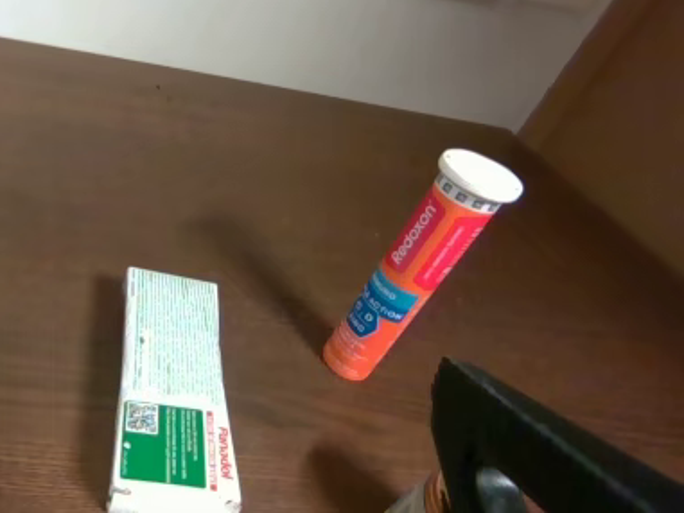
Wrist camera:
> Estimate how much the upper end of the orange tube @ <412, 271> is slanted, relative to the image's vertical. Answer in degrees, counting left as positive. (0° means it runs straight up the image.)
-36
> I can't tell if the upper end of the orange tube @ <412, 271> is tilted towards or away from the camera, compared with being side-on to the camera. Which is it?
towards the camera
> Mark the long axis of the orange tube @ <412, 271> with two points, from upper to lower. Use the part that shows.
<491, 161> and <337, 374>
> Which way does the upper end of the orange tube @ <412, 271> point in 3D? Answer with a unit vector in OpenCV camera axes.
(0.40, -0.69, -0.60)
